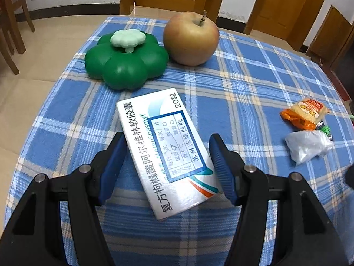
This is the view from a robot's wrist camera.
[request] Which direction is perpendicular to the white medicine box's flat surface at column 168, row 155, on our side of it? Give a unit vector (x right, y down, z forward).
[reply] (0.18, -0.35, -0.92)
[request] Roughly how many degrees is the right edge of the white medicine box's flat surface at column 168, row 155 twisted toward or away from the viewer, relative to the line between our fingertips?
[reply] away from the viewer by 7 degrees
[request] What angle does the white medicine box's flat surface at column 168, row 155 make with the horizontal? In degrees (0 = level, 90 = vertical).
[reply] 7 degrees
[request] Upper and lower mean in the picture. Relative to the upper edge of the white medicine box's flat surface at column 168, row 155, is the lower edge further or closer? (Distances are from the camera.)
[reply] closer
